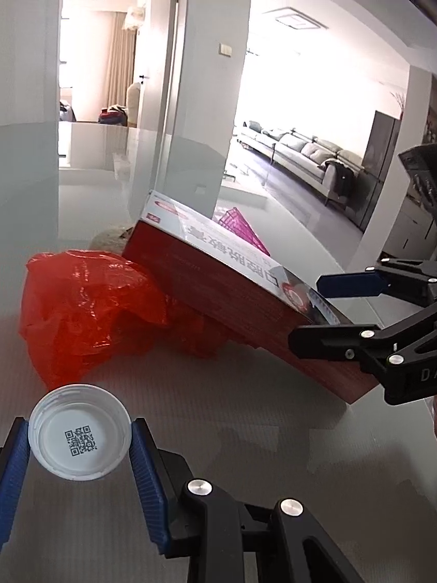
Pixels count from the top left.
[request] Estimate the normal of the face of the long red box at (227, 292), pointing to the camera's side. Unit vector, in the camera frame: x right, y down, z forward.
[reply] x=0.04, y=0.55, z=-0.83
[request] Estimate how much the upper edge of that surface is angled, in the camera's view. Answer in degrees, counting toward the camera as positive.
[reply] 34
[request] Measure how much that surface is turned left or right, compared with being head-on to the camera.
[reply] 5° right
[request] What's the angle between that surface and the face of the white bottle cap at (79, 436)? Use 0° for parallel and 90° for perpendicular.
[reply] 79°
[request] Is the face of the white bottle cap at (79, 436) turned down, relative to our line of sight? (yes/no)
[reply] no
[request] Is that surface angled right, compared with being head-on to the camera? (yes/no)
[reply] yes
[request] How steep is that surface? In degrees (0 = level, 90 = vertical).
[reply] 12°
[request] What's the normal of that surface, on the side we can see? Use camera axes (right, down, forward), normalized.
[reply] x=0.47, y=-0.63, z=-0.62
